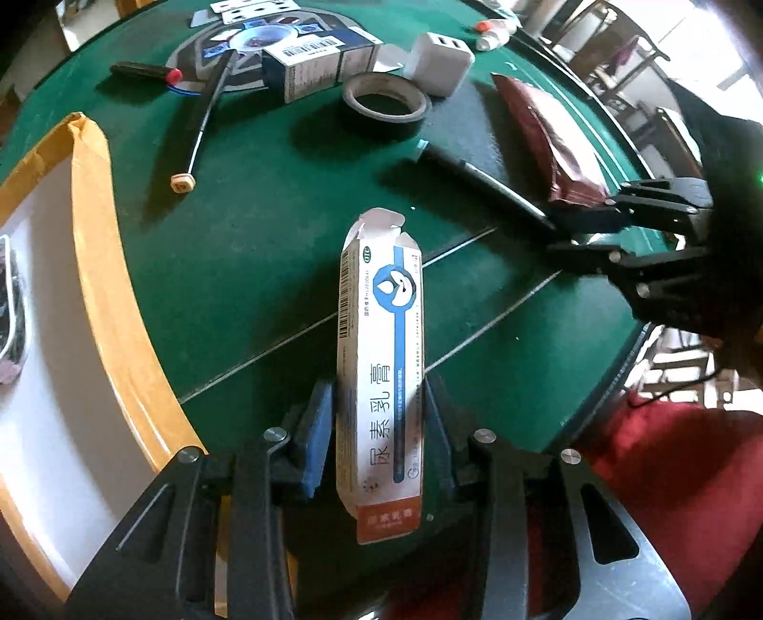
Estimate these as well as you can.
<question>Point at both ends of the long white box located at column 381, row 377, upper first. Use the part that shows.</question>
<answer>column 382, row 208 and column 378, row 544</answer>
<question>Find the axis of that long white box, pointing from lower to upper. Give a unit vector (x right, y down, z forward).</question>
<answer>x=0.01, y=-0.98, z=0.20</answer>
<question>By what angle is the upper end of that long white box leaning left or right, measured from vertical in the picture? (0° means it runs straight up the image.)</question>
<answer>1 deg right</answer>
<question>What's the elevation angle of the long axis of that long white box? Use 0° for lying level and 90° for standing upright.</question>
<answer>0 deg</answer>
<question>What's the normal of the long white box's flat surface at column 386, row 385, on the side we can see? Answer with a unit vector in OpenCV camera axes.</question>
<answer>x=0.44, y=-0.18, z=-0.88</answer>
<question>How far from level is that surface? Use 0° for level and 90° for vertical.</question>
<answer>15 deg</answer>
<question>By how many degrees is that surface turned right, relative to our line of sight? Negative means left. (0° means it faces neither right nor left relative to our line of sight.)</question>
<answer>27</answer>
